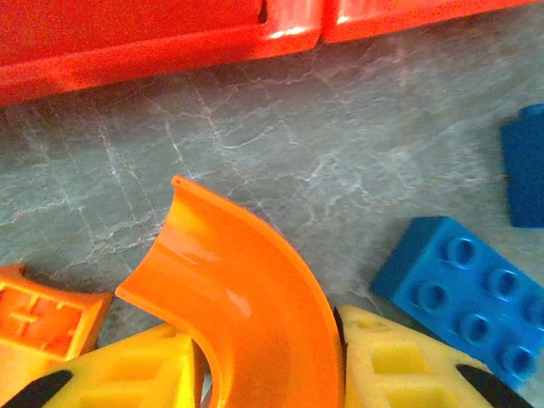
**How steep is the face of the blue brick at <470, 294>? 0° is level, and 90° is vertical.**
2 degrees

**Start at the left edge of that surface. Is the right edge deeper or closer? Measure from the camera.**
deeper

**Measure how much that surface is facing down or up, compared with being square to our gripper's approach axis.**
29 degrees up

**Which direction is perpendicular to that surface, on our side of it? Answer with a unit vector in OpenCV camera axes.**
(0.07, -0.06, -1.00)

